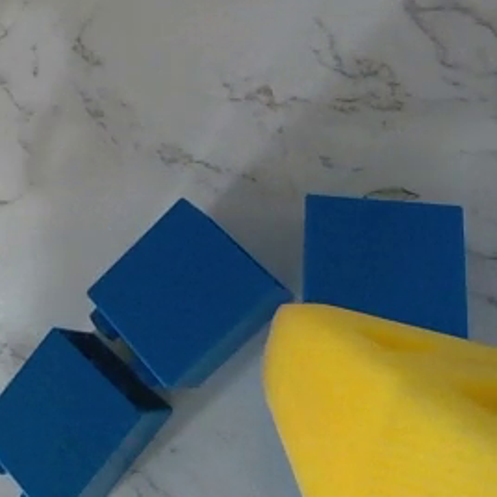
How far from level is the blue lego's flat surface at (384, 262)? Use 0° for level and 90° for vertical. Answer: 1°
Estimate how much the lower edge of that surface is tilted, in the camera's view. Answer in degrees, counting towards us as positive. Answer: 7
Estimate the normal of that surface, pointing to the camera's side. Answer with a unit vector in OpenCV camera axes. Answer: (-0.15, -0.13, -0.98)
